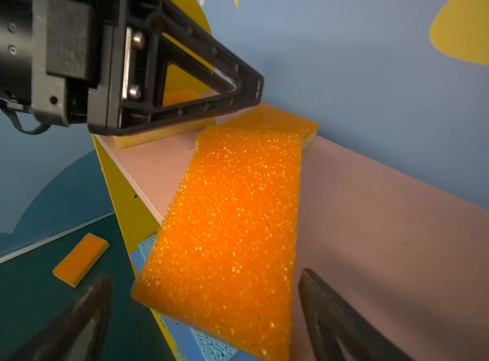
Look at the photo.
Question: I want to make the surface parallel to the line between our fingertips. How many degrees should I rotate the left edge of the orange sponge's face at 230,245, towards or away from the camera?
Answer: Turn it towards the camera by 2 deg

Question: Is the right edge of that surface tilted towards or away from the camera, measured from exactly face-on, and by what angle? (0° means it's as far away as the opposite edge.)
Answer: Away from the camera by 5 deg

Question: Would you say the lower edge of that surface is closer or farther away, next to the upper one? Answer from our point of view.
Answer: Closer

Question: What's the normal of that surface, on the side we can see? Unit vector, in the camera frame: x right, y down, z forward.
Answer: x=0.12, y=-0.67, z=-0.74

